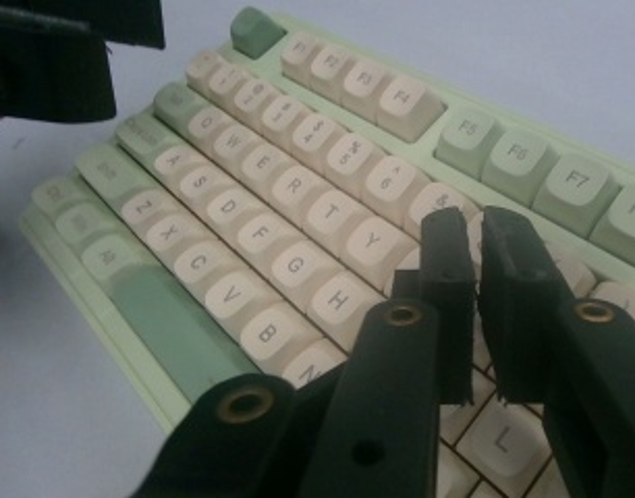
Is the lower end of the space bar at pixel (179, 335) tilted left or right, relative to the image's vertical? Right.
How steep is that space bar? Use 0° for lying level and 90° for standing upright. 0 degrees.
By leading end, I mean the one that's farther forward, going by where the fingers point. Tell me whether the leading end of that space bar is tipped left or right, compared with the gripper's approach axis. Left.
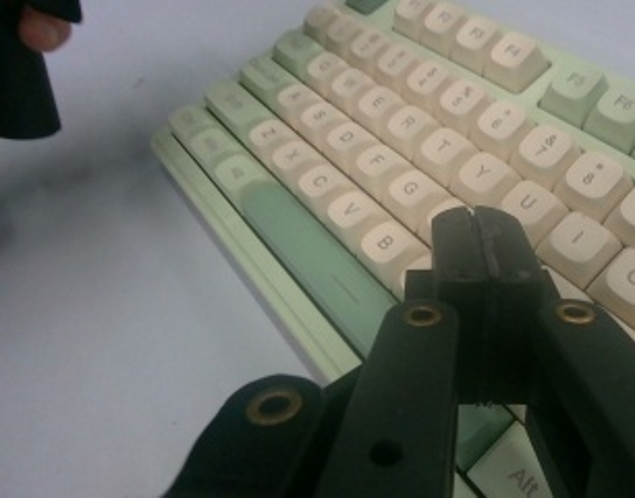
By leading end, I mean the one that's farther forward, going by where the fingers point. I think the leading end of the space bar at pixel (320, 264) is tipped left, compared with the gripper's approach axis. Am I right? Yes.
